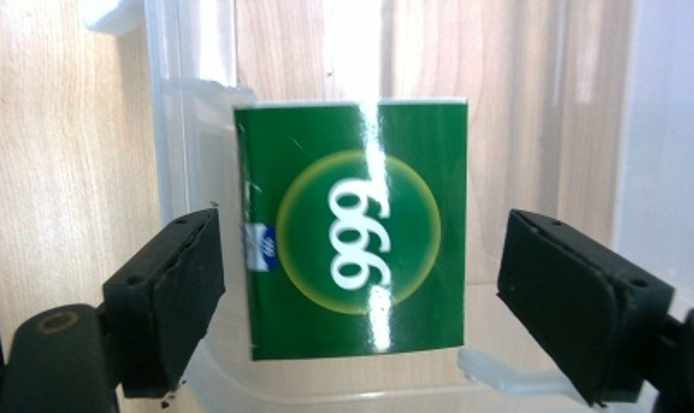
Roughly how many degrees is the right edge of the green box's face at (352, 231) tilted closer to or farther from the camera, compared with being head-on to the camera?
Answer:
7 degrees farther from the camera
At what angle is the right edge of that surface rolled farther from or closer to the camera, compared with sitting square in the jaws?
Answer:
3 degrees farther from the camera
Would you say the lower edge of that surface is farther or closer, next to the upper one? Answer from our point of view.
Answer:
Farther
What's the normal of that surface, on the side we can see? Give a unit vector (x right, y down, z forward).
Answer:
[0.11, 0.14, -0.98]
